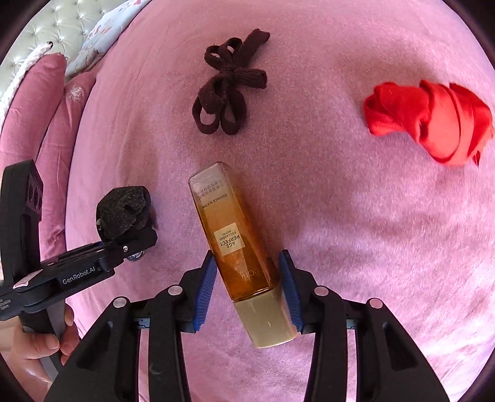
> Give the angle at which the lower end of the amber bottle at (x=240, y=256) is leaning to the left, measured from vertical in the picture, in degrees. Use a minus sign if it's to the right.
-22
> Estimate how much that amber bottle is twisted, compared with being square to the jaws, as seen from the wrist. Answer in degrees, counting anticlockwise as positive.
25
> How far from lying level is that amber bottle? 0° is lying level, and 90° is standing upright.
4 deg
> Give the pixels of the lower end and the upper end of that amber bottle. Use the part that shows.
(x=278, y=345) and (x=206, y=165)
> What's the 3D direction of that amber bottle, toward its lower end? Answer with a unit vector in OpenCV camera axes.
[0.37, 0.88, -0.29]
